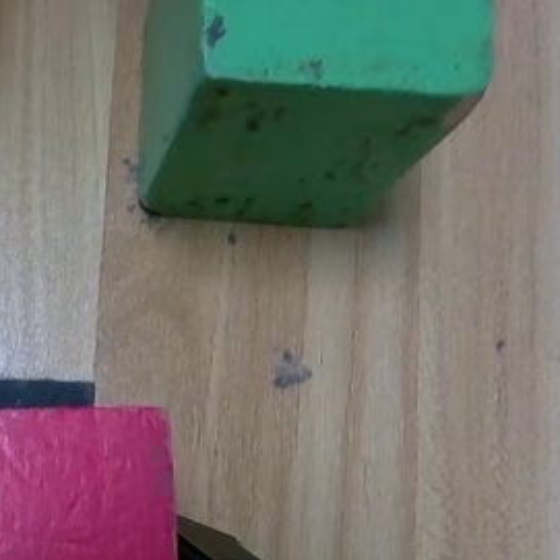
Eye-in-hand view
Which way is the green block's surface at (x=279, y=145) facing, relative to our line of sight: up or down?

Down.

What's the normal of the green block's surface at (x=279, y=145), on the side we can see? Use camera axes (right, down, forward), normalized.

[0.06, 0.87, -0.49]

